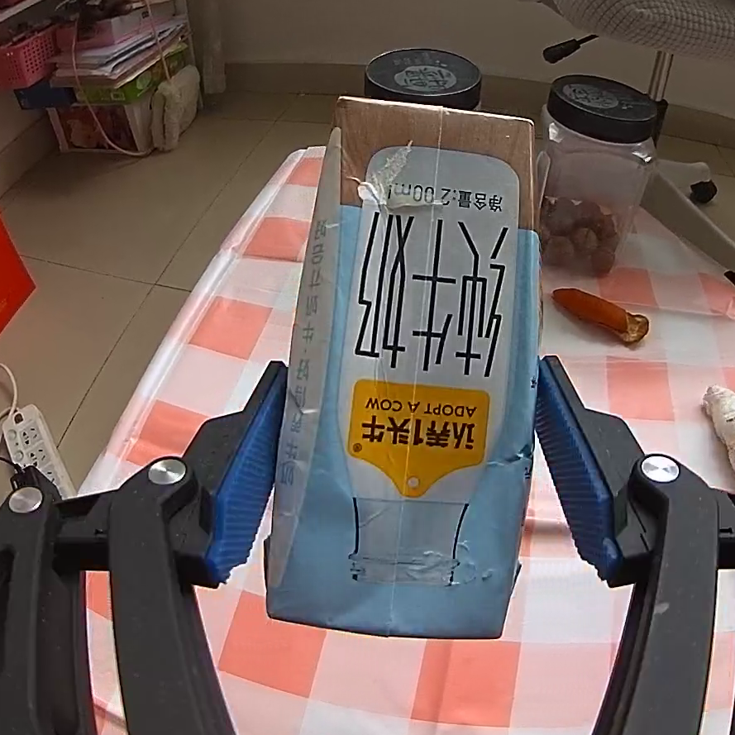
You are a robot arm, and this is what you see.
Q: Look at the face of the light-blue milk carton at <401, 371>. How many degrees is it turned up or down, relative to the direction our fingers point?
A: 32 degrees up
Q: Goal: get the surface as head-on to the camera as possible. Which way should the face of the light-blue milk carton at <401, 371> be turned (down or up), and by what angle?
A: Turn it 3 degrees down
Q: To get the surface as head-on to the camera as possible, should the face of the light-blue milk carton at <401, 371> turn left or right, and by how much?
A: Turn it 5 degrees left
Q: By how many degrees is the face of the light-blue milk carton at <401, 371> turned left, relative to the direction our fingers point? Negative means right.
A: -6
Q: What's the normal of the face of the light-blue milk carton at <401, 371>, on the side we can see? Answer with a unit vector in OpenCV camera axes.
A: [0.02, -0.06, -1.00]
